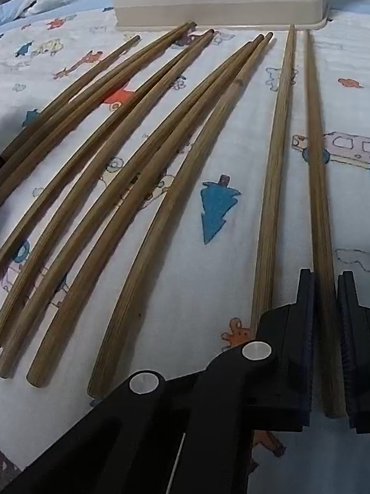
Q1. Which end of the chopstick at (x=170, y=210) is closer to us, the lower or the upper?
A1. Lower.

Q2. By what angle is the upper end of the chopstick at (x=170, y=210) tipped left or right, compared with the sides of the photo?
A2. Right by 26 deg.

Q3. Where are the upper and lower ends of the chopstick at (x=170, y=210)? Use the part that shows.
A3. (x=271, y=33) and (x=95, y=397)

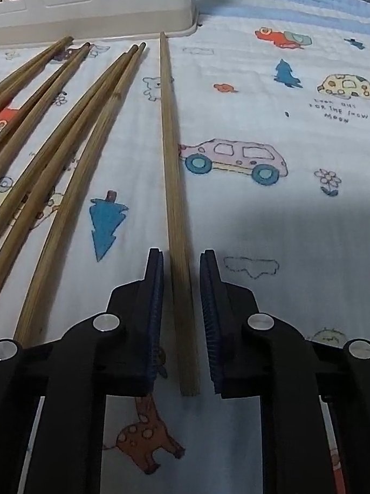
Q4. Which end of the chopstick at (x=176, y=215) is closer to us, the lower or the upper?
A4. Lower.

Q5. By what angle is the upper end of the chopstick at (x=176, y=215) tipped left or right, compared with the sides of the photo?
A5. Left by 4 deg.

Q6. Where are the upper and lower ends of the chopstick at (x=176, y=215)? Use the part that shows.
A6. (x=163, y=33) and (x=190, y=395)

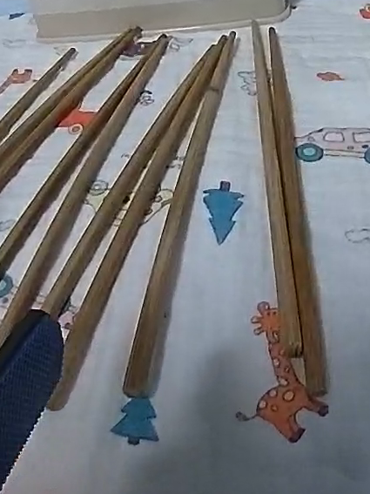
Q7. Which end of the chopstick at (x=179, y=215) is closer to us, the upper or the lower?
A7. Lower.

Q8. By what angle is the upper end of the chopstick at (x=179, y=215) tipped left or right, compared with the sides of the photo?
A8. Right by 15 deg.

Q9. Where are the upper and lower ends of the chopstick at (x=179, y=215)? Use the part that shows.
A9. (x=231, y=33) and (x=133, y=398)

